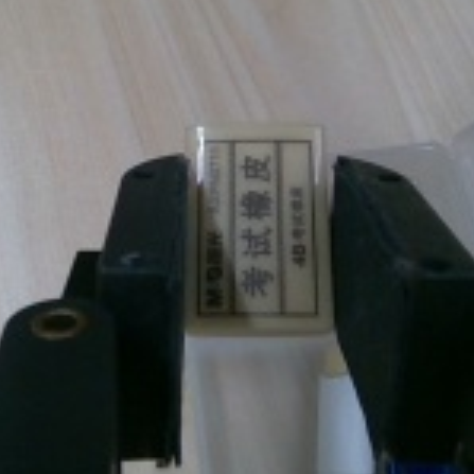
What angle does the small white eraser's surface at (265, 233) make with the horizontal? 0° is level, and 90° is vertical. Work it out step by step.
Normal (right, down, forward): [0.07, -0.16, -0.98]
Up: [0.07, -0.28, -0.96]
Result: 7°
